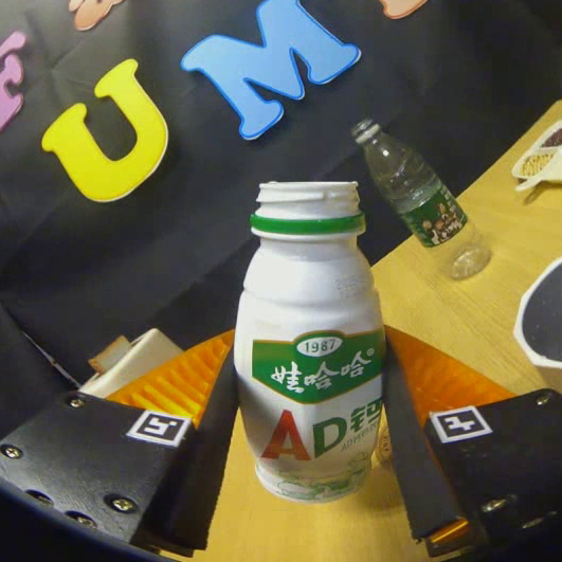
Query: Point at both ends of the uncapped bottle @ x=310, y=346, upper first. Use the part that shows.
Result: x=302, y=181 and x=321, y=503
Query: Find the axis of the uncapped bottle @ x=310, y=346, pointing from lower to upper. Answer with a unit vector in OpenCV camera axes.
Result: [-0.04, -0.99, -0.15]
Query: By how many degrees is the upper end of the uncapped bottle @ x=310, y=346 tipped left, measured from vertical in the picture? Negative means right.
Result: 3
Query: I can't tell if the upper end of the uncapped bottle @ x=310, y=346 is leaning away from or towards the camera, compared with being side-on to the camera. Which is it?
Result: towards
